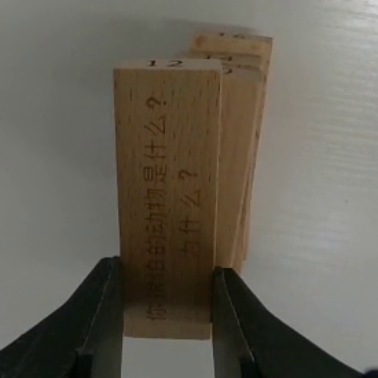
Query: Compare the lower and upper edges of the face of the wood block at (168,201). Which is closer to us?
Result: the upper edge
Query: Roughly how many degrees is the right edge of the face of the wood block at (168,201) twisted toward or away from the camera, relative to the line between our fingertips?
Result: 3° toward the camera
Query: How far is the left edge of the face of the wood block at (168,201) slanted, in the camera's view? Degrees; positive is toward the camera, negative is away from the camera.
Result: -3
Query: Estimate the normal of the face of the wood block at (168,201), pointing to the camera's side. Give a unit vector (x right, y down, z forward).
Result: (-0.01, 0.38, -0.92)
